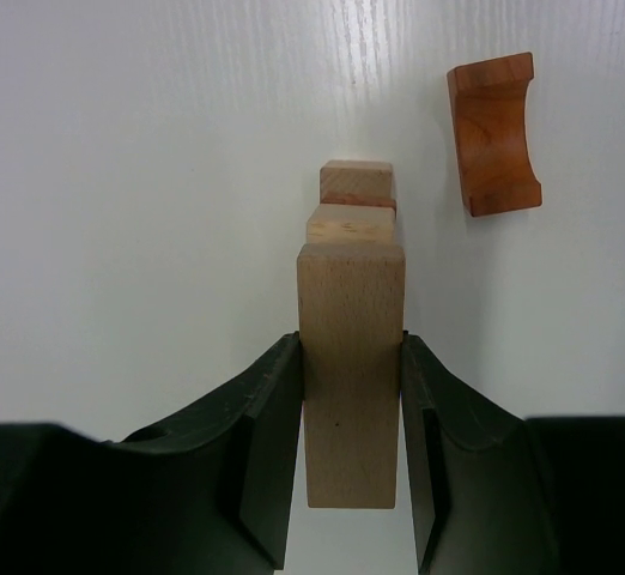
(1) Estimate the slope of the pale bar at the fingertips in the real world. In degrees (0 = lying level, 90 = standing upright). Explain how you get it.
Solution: Ends: upper (355, 243); lower (348, 507)
Axis, lower to upper (right, down, forward): x=0.00, y=-0.93, z=-0.36
Up: x=-0.16, y=0.36, z=-0.92
Result: 0 degrees
